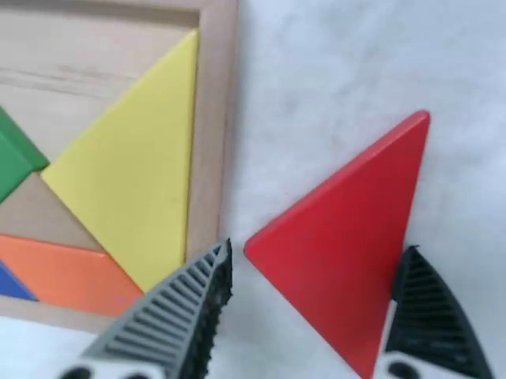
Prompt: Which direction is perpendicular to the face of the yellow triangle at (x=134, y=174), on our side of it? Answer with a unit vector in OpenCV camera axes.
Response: [-0.11, 0.27, -0.96]

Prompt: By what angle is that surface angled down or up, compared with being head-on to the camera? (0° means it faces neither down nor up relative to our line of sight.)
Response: Down by 15 degrees.

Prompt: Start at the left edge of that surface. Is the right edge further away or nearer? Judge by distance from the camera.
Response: Nearer.

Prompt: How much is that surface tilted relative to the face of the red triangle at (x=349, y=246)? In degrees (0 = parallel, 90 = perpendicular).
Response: 2 degrees.

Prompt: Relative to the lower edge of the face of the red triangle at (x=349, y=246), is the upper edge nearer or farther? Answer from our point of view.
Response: Nearer.

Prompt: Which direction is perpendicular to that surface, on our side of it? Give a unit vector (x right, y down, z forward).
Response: [-0.09, 0.28, -0.95]

